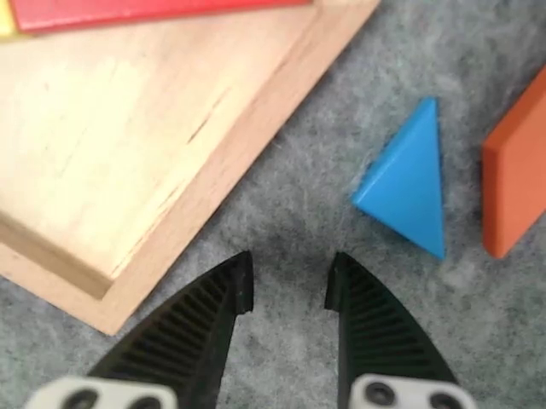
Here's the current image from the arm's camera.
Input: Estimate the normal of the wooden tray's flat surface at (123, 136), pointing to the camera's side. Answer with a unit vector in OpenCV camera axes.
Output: [0.03, 0.33, -0.94]
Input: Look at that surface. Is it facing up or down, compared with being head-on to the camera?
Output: down
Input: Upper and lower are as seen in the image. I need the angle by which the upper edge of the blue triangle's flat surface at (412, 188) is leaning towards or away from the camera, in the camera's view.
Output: towards by 20°
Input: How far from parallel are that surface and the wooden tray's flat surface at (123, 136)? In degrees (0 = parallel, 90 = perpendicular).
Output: 2°
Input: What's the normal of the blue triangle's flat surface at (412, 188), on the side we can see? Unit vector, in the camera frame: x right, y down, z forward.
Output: [0.01, 0.35, -0.94]
